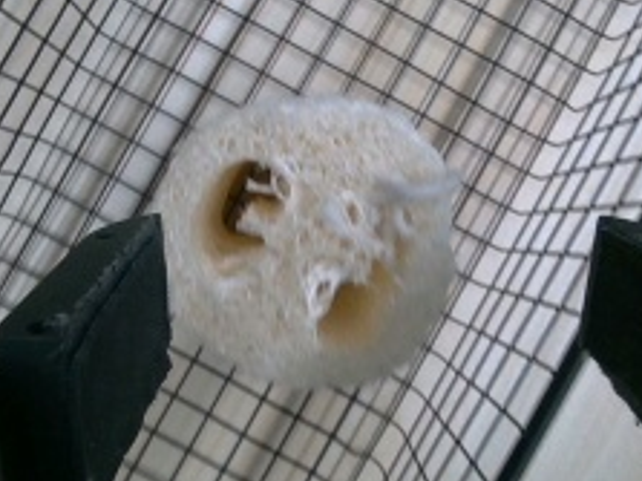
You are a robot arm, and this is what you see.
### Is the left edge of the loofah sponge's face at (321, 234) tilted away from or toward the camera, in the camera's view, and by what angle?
Away from the camera by 8°.

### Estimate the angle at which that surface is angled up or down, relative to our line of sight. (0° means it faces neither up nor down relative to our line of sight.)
Down by 12°.

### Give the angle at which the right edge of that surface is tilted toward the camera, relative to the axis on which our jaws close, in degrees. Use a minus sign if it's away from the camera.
7

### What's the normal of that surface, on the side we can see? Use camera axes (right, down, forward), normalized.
(-0.13, 0.21, -0.97)

